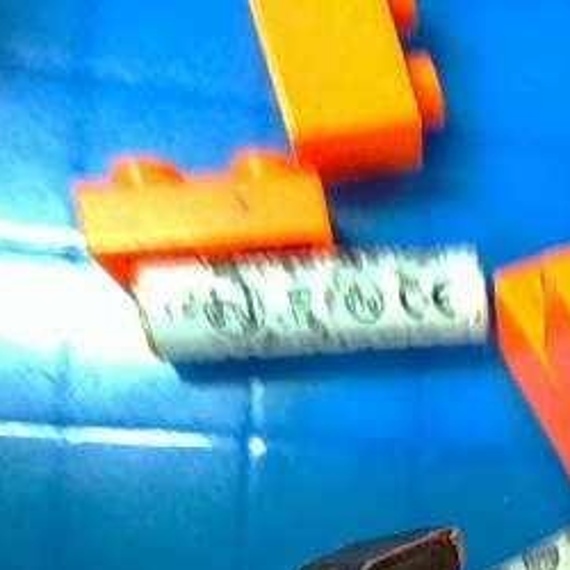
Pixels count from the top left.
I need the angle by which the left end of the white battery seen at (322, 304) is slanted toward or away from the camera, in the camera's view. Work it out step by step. Ends: left (138, 319); right (487, 290)
Axis, right to left (right, down, forward): x=-0.99, y=0.13, z=0.05
Result: Away by 1 degree.
